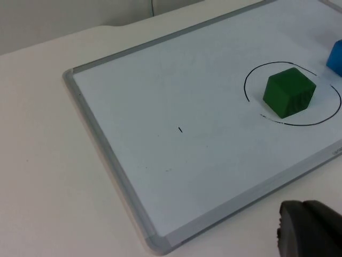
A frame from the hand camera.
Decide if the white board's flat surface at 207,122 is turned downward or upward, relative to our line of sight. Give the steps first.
Normal (right, down, forward): [-0.05, -0.66, -0.75]
Result: up
